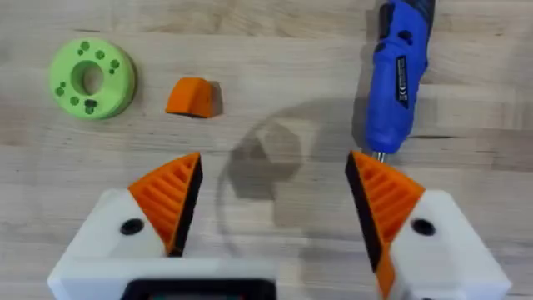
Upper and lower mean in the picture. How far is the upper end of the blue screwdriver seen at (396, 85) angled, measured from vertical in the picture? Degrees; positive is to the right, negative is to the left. 11
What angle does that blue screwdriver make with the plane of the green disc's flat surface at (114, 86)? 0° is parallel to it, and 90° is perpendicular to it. 3 degrees
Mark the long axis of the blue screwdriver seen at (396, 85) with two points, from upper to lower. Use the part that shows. (412, 0) and (382, 161)
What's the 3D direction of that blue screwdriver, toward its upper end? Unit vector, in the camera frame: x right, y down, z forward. (0.19, -0.98, 0.00)
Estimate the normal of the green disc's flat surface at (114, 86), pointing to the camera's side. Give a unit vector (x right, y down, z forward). (-0.05, 0.05, -1.00)
